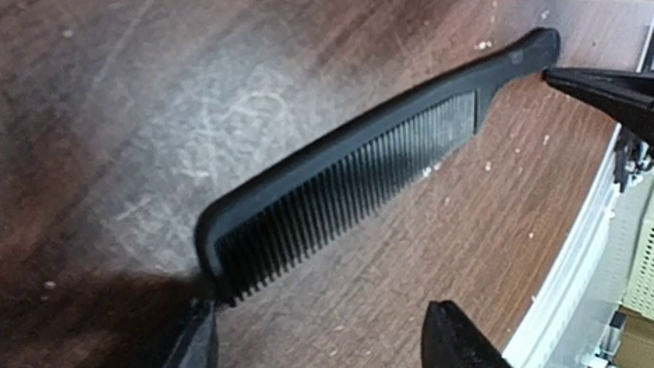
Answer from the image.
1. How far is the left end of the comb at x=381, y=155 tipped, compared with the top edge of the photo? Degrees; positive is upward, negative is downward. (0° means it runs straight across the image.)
-34
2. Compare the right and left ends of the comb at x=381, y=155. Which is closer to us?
the left end
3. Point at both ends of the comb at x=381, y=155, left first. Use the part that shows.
x=199, y=270 and x=555, y=29
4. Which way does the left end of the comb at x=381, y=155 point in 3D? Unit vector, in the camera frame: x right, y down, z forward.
(-0.73, 0.47, -0.50)
